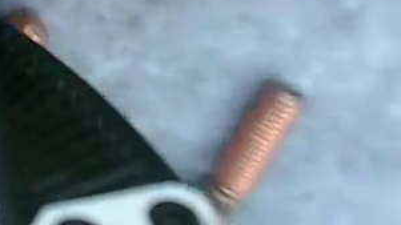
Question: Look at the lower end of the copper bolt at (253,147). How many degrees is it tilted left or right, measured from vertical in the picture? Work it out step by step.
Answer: Ends: lower (215,206); upper (291,88)
Result: 33° left

